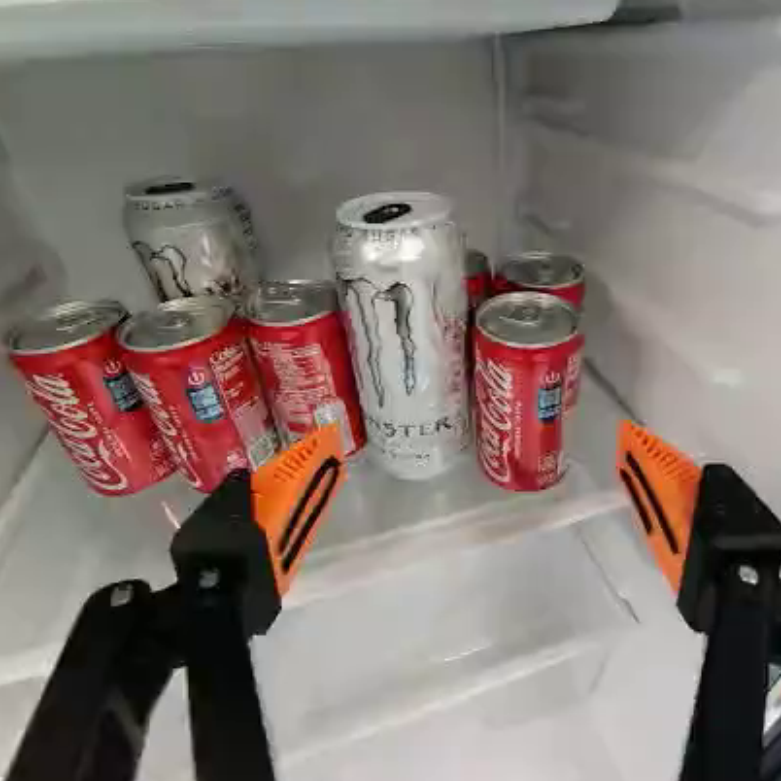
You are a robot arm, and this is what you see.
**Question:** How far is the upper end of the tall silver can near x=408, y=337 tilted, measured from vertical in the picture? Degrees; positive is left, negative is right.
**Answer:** 6

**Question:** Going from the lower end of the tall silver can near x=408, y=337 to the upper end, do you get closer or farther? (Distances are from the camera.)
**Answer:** Closer

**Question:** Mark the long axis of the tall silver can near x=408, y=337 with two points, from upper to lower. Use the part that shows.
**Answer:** x=394, y=194 and x=422, y=477

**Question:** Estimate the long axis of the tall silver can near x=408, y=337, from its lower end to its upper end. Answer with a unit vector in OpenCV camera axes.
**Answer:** [-0.11, -0.83, -0.55]

